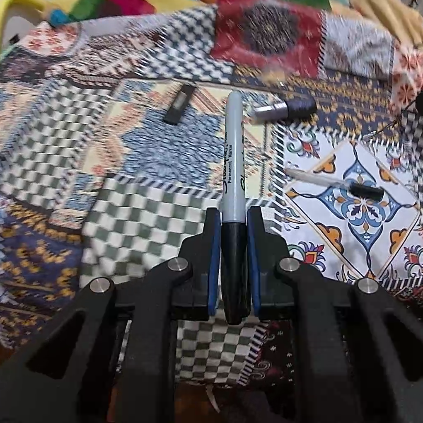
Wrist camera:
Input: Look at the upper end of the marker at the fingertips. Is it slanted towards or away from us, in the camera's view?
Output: away from us
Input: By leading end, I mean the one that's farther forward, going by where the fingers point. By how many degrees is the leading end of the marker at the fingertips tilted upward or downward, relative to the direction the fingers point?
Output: upward by 40°
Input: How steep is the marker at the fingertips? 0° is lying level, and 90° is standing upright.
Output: 1°
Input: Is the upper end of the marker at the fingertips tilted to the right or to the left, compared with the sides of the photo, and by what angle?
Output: to the left by 1°
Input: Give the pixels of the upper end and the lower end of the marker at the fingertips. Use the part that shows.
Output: (233, 91) and (235, 324)
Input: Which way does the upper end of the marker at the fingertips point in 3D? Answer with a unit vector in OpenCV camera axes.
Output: (0.03, -0.93, 0.37)
